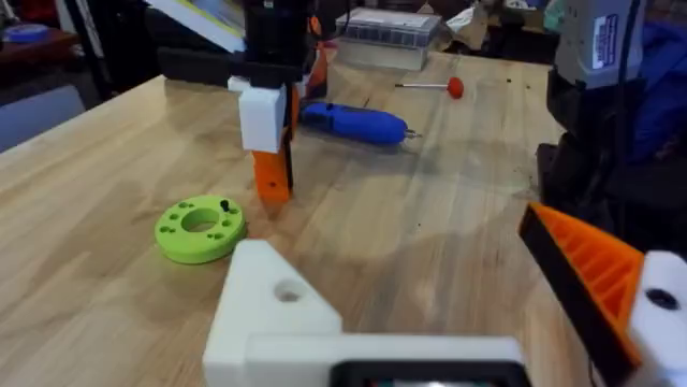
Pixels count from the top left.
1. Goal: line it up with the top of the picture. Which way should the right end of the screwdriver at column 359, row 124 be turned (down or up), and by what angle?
Turn it up by 12 degrees.
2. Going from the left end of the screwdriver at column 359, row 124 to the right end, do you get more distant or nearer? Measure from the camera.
Nearer.
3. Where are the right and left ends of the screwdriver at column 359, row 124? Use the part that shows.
column 420, row 136 and column 299, row 112
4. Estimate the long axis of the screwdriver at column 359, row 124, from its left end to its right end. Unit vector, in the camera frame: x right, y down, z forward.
(0.92, 0.25, -0.30)
